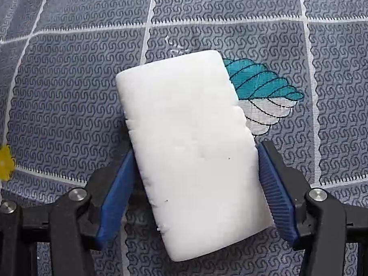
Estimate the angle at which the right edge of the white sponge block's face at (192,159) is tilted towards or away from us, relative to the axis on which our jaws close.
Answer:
Away by 7 deg
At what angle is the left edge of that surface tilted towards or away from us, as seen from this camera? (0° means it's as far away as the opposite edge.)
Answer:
Towards by 6 deg
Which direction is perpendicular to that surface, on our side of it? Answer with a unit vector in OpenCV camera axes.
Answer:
(0.08, -0.07, -0.99)
